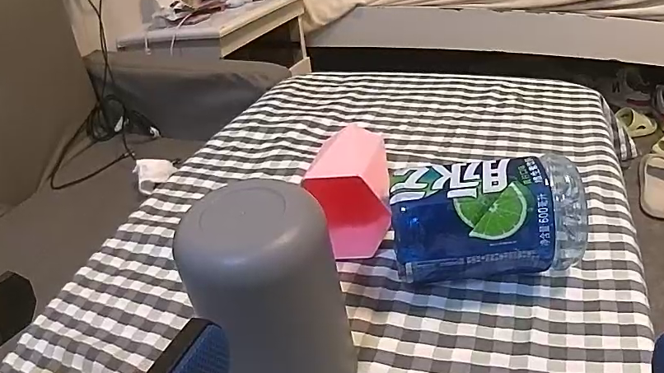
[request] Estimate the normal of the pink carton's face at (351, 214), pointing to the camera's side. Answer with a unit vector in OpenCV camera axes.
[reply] (-0.17, 0.45, -0.88)
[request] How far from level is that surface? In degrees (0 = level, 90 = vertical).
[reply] 84°
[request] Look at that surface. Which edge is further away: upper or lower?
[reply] The lower edge
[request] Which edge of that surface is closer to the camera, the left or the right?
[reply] The right edge
